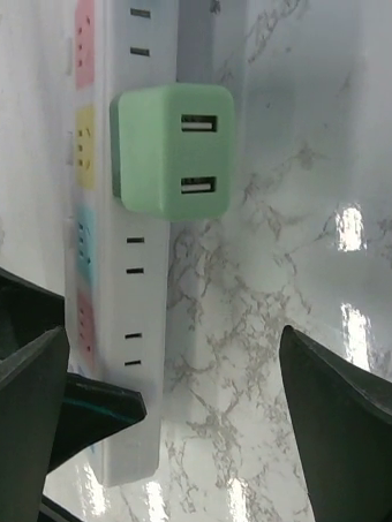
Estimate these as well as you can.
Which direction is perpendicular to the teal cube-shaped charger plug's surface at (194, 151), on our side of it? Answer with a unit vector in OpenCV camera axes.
[0.38, 0.22, -0.90]
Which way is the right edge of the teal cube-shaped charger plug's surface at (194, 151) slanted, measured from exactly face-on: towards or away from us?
Away
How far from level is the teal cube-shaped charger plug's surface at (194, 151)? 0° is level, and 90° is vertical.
64°
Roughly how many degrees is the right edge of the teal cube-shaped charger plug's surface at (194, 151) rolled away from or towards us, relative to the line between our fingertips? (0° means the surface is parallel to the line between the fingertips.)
Away by 20°
